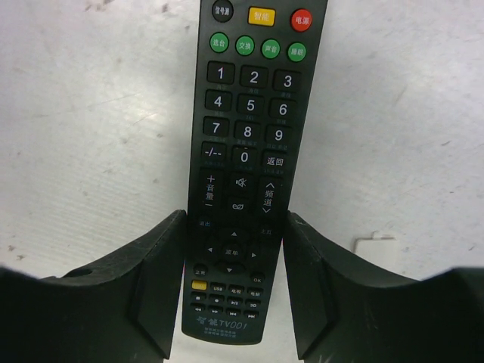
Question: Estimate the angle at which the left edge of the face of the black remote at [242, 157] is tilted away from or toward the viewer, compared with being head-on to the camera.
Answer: 2° away.

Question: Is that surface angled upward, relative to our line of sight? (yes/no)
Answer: No.

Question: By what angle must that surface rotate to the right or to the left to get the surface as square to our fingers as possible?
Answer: Turn it 3° right.

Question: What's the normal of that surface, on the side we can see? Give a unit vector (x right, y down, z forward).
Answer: (-0.03, 0.36, -0.93)

